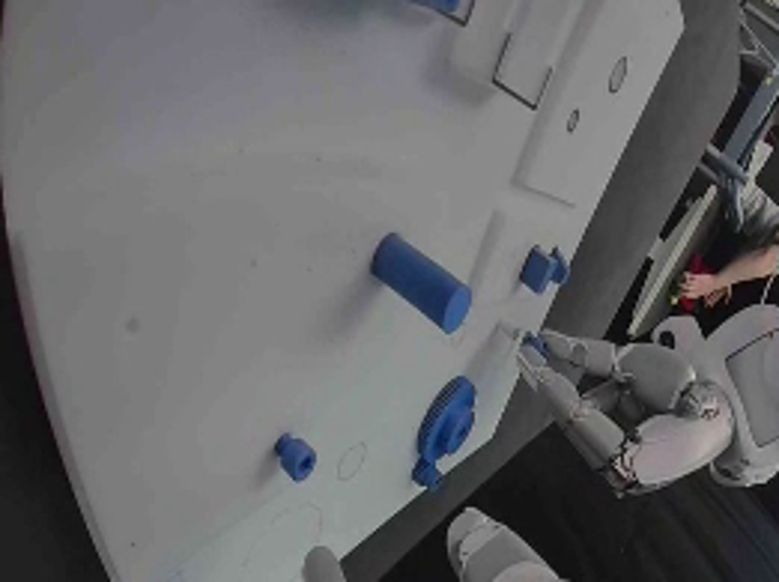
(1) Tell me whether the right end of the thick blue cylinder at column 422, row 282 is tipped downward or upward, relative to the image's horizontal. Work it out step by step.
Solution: Ends: right column 465, row 317; left column 377, row 248
Result: down
